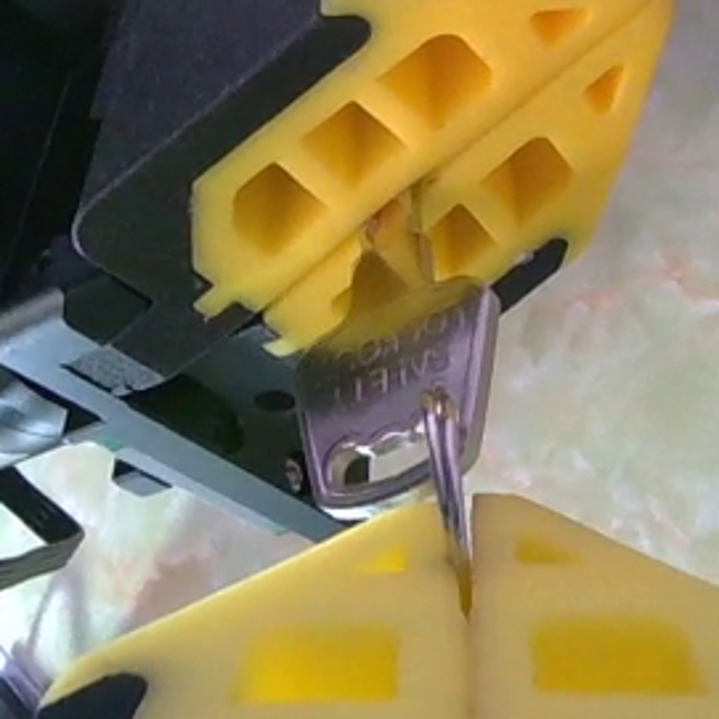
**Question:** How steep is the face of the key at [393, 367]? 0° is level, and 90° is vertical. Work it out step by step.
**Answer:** Normal (right, down, forward): [-0.69, -0.53, -0.50]
Up: [-0.77, -0.11, -0.63]
Result: 26 deg

